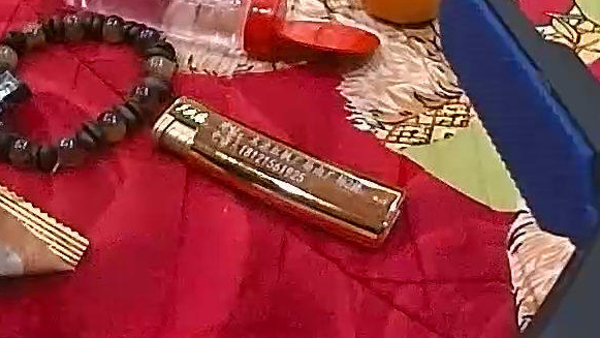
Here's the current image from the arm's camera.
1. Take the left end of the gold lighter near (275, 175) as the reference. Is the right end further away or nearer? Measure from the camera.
nearer
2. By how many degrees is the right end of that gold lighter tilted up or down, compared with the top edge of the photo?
25° down
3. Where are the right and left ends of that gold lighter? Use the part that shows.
(395, 225) and (159, 116)
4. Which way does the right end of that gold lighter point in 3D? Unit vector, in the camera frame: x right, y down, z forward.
x=0.87, y=0.43, z=-0.24
